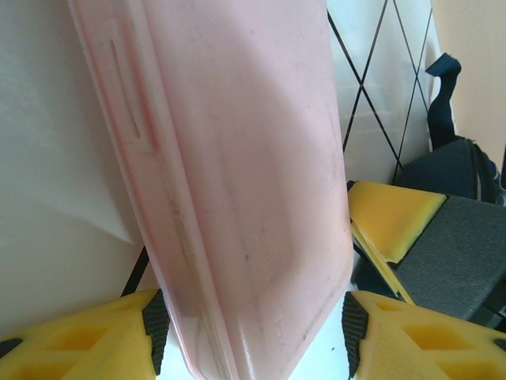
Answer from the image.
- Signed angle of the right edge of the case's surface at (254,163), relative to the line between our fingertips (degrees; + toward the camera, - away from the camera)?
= -48
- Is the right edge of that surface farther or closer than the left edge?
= farther
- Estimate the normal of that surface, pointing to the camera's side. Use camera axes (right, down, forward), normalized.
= [0.74, 0.03, -0.67]
